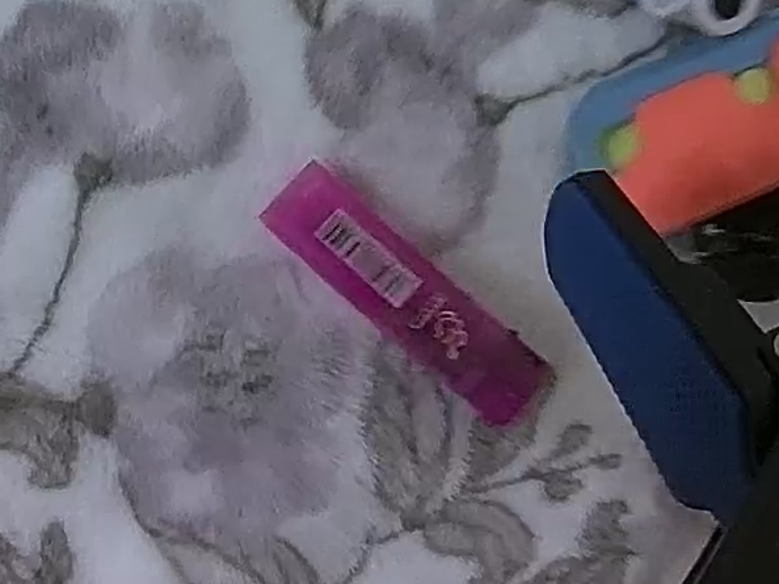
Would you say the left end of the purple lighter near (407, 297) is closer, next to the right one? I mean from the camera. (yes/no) yes
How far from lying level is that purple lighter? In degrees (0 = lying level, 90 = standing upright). 0°
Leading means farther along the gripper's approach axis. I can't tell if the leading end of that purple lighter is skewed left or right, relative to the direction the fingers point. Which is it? left
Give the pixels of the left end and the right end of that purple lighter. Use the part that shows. (286, 186) and (528, 404)
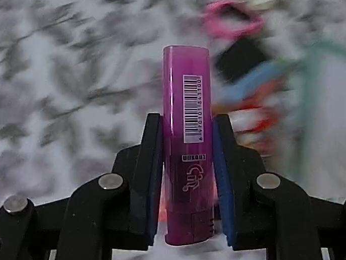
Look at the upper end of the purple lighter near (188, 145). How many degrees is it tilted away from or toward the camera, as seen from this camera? toward the camera by 5°
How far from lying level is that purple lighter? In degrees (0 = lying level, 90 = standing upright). 16°
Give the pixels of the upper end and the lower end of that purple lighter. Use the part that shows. (185, 45) and (192, 244)
